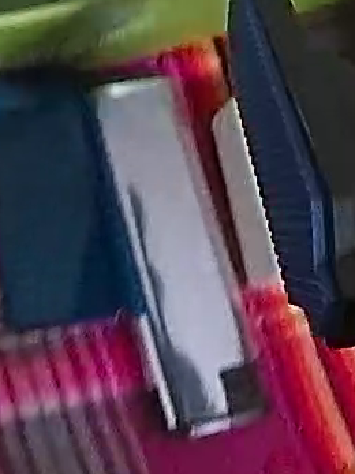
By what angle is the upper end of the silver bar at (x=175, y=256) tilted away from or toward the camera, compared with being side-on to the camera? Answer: 8° away.
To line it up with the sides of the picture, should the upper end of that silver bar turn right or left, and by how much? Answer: Turn it 15° right.
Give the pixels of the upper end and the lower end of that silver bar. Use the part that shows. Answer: (x=129, y=77) and (x=221, y=432)
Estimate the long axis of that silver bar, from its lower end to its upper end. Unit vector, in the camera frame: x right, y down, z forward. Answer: x=-0.25, y=-0.96, z=0.16
